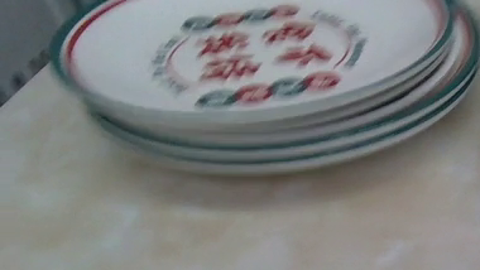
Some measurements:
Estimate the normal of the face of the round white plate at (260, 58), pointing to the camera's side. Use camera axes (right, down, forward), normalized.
[-0.22, -0.84, -0.49]
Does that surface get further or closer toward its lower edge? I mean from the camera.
closer
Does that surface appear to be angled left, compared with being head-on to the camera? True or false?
true
